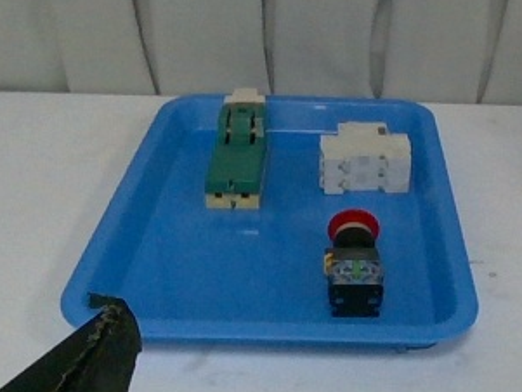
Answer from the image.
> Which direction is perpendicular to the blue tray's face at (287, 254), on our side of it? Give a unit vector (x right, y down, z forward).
(-0.04, -0.82, -0.57)
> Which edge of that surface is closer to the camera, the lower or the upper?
Lower.
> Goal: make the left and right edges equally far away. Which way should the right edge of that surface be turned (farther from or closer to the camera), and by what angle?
Turn it 2° farther from the camera.
